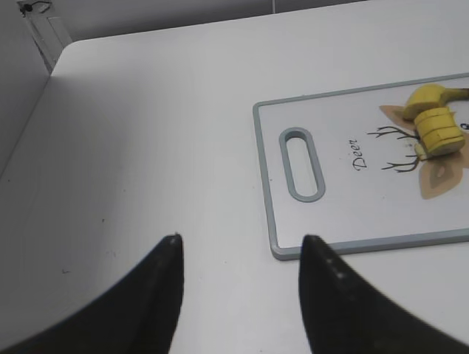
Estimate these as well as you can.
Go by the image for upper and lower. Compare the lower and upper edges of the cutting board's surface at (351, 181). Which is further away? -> The upper edge.
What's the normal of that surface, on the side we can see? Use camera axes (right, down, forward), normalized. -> (-0.12, -0.61, -0.78)
